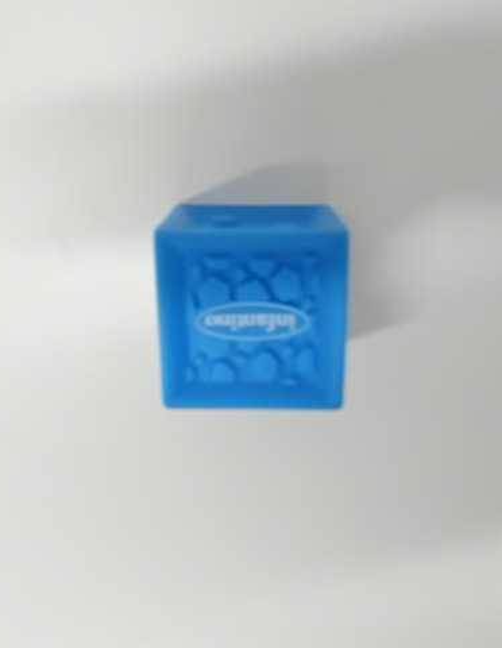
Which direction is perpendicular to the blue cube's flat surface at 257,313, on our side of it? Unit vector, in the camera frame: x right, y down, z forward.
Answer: (0.00, 0.28, -0.96)
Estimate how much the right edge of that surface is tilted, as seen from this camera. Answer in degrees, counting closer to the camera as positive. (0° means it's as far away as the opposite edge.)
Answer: 0
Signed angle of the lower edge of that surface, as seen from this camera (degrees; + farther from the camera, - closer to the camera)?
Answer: 15
